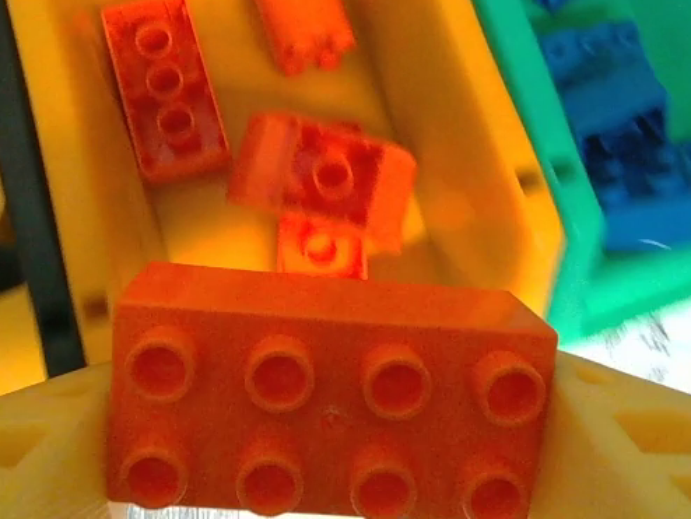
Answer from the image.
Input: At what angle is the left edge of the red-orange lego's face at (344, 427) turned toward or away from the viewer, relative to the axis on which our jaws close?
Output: 1° toward
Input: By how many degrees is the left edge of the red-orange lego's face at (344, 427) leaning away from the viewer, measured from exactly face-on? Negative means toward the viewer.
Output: -5
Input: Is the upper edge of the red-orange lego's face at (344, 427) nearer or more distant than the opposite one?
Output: Nearer
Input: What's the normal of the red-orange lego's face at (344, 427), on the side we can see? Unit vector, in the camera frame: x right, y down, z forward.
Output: (0.07, 0.28, -0.96)
